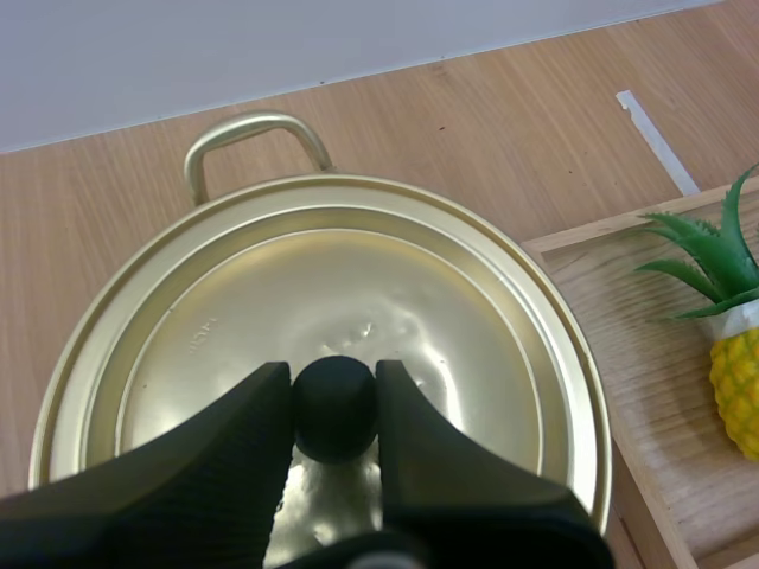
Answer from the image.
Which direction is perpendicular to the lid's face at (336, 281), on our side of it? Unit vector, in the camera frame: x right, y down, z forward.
[0.02, -0.38, -0.93]
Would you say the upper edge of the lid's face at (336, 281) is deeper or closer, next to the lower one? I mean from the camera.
Deeper.
